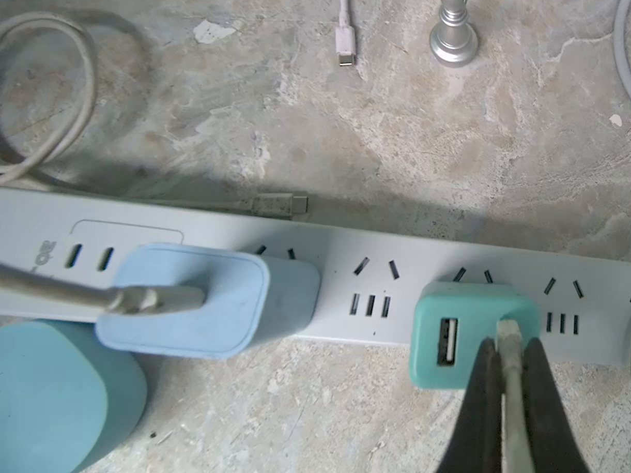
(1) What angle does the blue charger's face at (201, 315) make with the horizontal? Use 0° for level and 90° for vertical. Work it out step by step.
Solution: Normal (right, down, forward): (-0.33, -0.09, -0.94)
Up: (-0.29, -0.11, -0.95)
Result: 3°.
